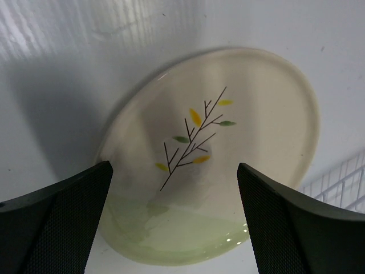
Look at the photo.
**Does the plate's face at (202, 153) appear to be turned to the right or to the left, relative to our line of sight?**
Right

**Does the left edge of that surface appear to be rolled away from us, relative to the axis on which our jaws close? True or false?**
False

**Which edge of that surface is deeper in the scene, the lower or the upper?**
The lower edge

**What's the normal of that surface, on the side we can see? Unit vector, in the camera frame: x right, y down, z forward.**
[0.38, 0.44, -0.82]

